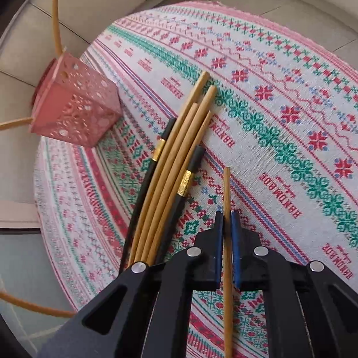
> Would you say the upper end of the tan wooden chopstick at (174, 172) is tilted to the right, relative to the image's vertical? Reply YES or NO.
YES
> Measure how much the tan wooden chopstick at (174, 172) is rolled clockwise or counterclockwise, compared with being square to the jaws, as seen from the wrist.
24 degrees clockwise.
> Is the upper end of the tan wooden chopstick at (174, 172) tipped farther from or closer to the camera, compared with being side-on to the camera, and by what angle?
9 degrees closer to the camera.
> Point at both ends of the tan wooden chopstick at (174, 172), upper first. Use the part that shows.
(215, 86) and (142, 261)
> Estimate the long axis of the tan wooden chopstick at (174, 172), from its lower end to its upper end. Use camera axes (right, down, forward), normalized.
[0.39, -0.91, -0.14]
